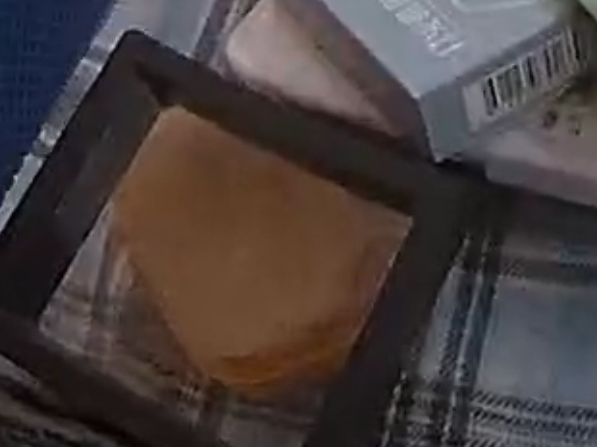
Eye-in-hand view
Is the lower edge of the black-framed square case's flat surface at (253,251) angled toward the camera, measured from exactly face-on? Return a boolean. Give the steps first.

Normal (right, down, forward): [-0.20, -0.36, -0.91]
Result: True

